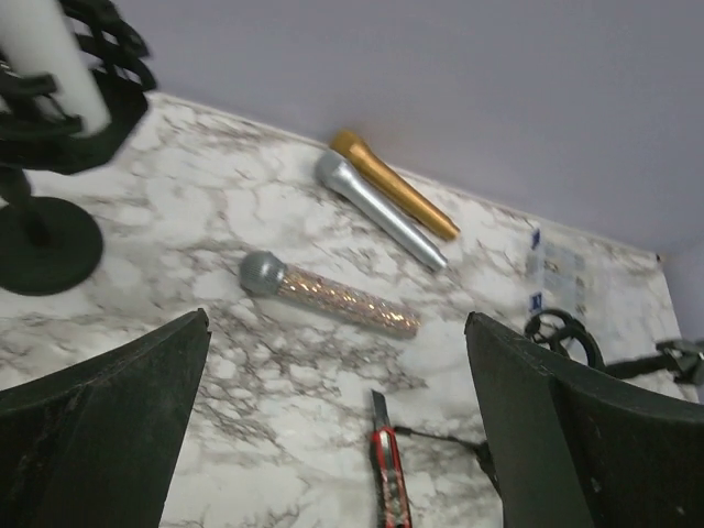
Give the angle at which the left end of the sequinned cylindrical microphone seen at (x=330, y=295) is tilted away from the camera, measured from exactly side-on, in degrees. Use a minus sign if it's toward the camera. -18
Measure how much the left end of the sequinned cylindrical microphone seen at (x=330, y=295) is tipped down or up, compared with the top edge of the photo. up by 20 deg
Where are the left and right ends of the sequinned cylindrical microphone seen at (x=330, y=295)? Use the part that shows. (x=240, y=263) and (x=418, y=327)
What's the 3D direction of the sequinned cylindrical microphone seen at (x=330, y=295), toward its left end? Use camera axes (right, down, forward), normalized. x=-0.88, y=-0.35, z=-0.32
